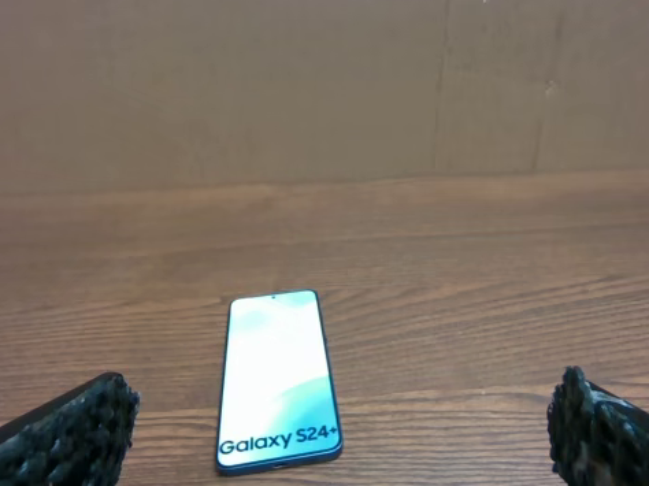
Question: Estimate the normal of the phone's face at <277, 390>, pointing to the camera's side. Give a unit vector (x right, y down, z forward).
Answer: x=-0.07, y=-0.85, z=-0.52

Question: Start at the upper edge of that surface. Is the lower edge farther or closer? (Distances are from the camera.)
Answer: Closer.

